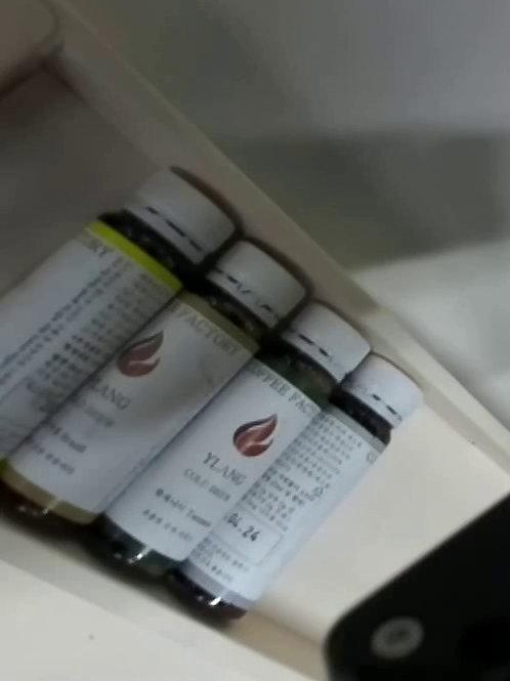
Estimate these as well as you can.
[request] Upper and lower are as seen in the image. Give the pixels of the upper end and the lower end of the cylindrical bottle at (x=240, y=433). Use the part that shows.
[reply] (x=342, y=319) and (x=119, y=568)
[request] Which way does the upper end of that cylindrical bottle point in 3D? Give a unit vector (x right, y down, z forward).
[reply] x=0.63, y=-0.76, z=0.13
